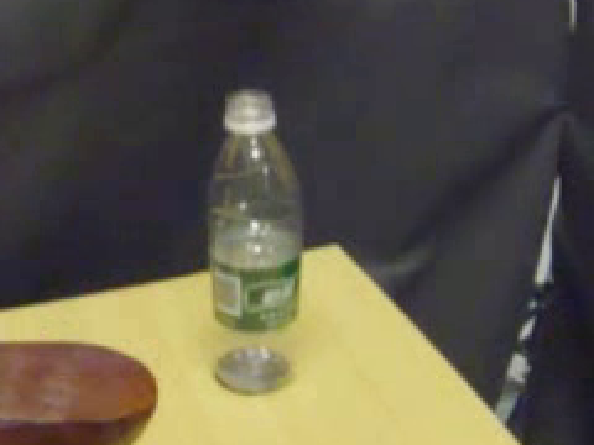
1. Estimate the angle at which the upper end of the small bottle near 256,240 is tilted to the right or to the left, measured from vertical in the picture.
1° left
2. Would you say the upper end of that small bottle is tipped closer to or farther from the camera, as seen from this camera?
closer
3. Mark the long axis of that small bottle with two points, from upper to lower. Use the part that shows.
249,90 and 252,391
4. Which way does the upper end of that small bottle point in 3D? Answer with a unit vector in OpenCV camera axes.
(0.00, -0.95, -0.32)
